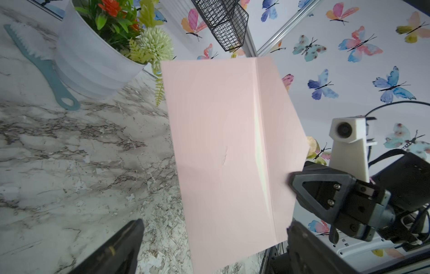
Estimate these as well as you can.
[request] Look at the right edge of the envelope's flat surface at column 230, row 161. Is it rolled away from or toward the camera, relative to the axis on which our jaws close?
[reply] away
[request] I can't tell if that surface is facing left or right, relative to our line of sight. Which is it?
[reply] right
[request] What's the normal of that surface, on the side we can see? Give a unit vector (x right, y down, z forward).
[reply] [0.39, 0.06, -0.92]
